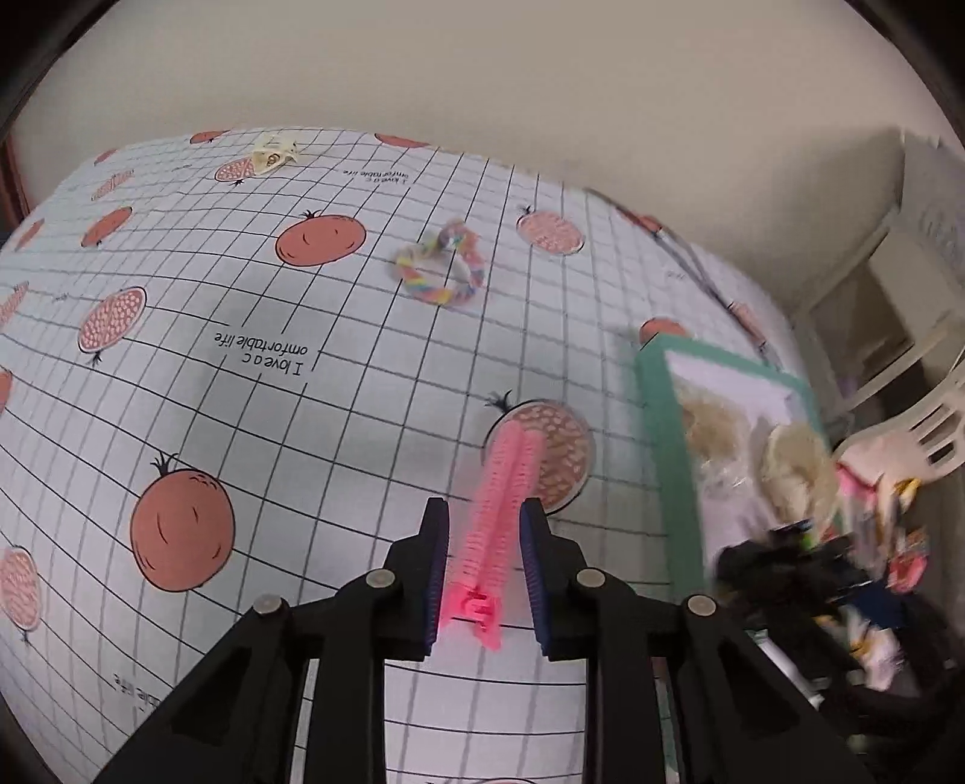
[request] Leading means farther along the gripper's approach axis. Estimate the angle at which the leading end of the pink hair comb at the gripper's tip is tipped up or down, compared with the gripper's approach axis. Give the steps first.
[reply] Ends: upper (x=526, y=424); lower (x=458, y=640)
Axis, lower to upper (right, down, forward): [0.29, -0.75, 0.60]
Fingers: [-0.02, -0.20, 0.98]
Result: Up by 40 degrees.
